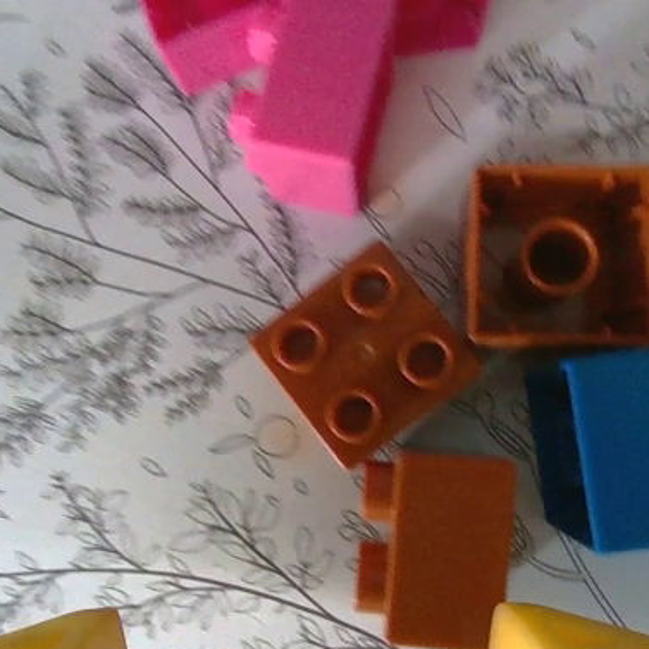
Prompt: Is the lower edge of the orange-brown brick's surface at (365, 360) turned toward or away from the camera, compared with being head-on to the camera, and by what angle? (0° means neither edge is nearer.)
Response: Toward by 4°

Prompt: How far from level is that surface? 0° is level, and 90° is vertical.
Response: 1°

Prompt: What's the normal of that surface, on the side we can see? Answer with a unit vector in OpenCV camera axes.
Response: x=-0.08, y=-0.13, z=-0.99

